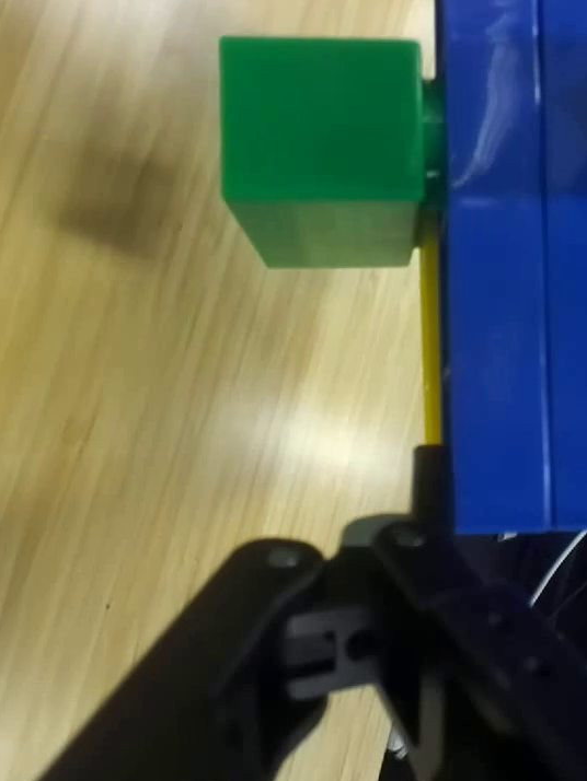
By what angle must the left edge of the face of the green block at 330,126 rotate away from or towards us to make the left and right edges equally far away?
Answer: turn it towards us by 1 deg
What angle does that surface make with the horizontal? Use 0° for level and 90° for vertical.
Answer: 60 deg
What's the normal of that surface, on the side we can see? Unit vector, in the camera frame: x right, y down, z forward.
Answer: x=-0.08, y=-0.01, z=-1.00
